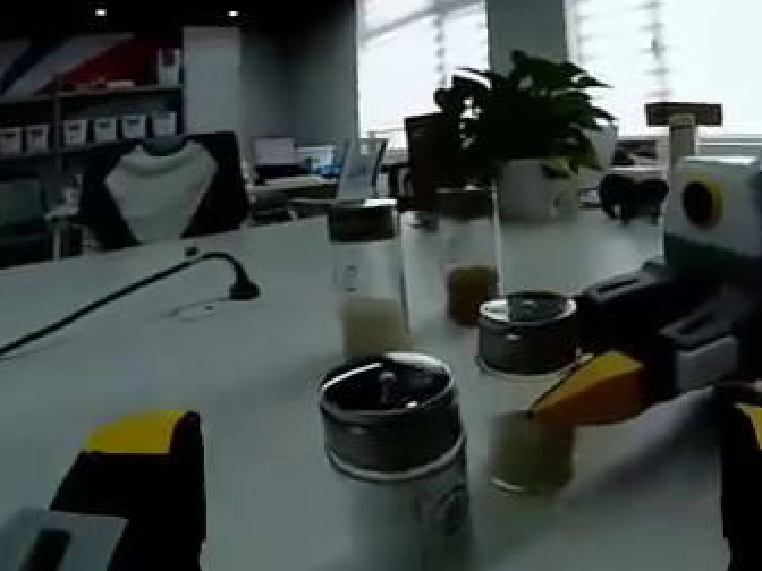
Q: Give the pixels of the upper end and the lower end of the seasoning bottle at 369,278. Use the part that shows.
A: 362,200 and 378,356
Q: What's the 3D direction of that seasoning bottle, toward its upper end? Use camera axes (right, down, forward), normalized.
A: (-0.08, -0.95, -0.30)
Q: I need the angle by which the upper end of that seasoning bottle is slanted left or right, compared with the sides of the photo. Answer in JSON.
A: {"direction": "left", "degrees": 6}
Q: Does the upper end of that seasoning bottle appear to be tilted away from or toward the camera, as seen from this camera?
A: toward
